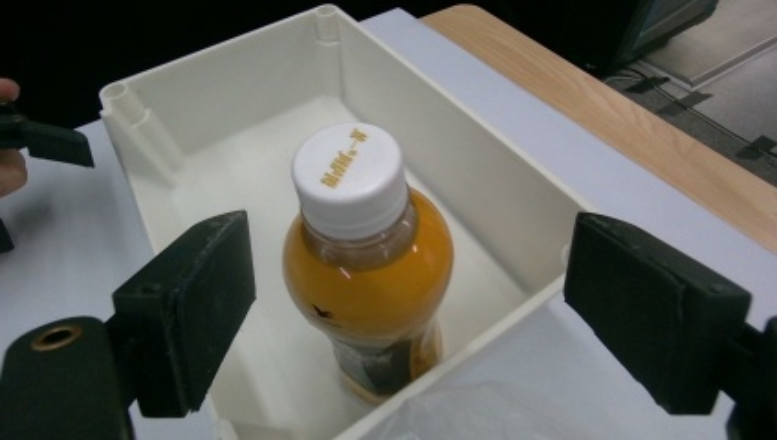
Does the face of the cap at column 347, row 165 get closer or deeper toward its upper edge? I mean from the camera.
Deeper
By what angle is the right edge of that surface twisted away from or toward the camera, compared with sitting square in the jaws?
4 degrees toward
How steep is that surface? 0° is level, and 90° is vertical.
3 degrees
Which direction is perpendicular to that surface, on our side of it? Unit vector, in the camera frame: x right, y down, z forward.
(-0.07, -0.56, -0.83)
